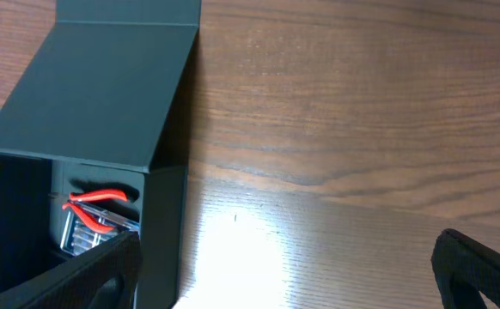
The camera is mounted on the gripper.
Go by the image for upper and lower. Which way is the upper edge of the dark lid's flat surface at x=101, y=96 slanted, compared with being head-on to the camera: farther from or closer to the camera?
Farther from the camera.
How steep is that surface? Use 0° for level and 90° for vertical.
27°.
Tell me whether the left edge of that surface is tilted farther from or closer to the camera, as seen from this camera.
Farther from the camera.
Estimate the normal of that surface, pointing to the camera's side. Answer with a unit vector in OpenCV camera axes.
x=-0.18, y=-0.39, z=-0.90
